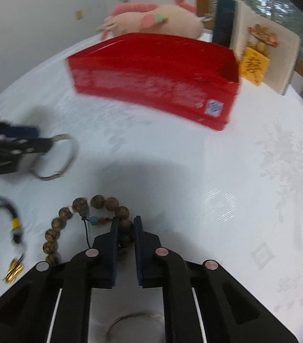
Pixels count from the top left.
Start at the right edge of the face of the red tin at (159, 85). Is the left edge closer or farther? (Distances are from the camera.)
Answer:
farther
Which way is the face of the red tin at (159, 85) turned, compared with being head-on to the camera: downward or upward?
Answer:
downward
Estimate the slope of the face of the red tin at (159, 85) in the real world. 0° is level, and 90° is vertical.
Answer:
89°
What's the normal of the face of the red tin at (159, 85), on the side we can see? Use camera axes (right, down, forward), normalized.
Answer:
[-0.42, 0.74, -0.52]
